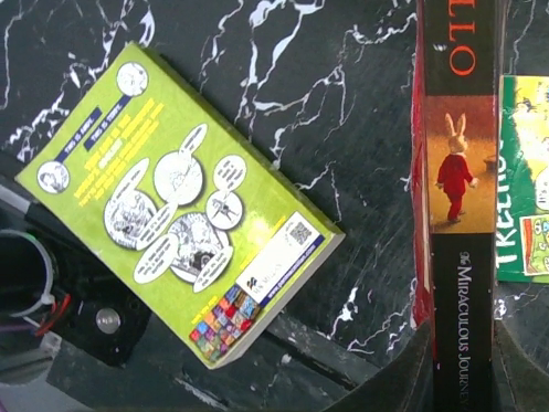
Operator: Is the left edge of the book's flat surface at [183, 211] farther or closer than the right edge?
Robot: Farther
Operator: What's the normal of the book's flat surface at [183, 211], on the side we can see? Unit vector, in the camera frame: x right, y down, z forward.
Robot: [-0.45, -0.05, -0.89]
